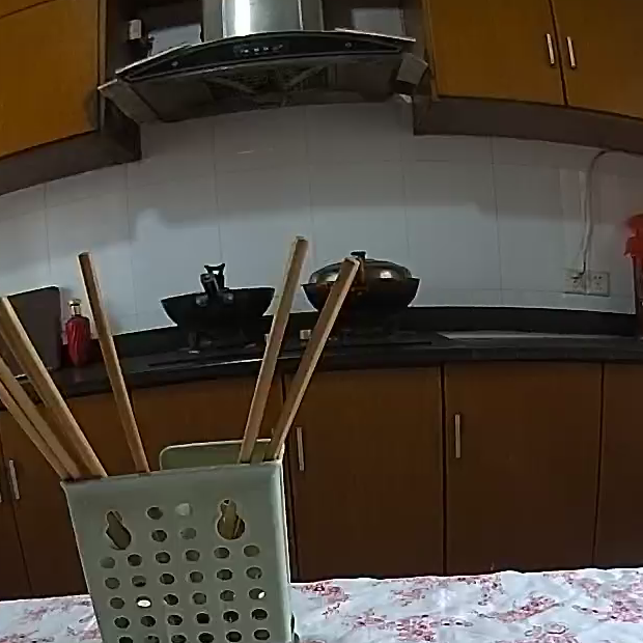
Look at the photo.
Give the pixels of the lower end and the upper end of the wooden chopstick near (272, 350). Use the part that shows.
(243, 464) and (303, 237)
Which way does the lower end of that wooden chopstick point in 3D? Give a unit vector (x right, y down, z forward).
(-0.27, 0.92, 0.29)
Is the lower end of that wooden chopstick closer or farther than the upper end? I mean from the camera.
farther
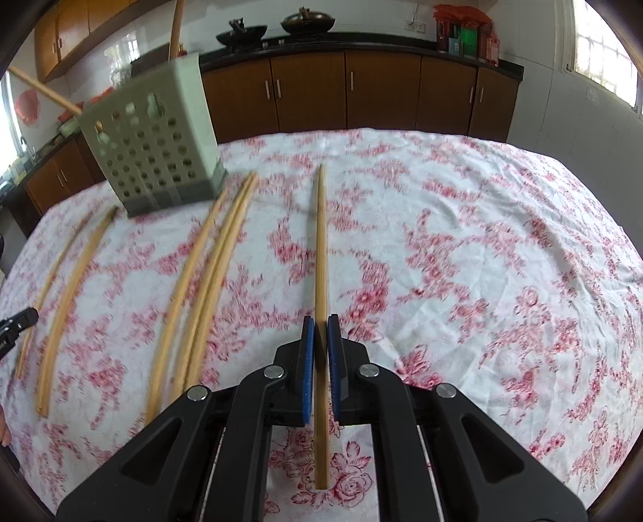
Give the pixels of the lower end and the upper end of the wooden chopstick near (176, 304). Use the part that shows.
(149, 426) and (226, 187)
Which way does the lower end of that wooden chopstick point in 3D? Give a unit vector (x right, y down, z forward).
(0.00, 0.77, -0.64)
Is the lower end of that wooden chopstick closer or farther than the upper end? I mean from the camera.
closer
